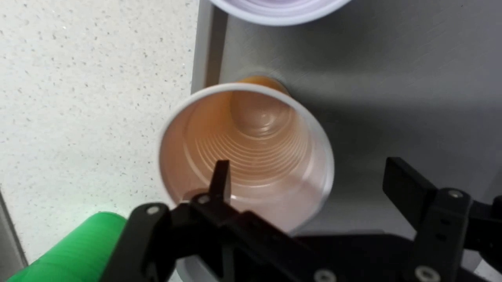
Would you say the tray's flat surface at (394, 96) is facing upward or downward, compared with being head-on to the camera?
down
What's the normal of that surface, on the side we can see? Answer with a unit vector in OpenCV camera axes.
x=-0.09, y=0.39, z=-0.92
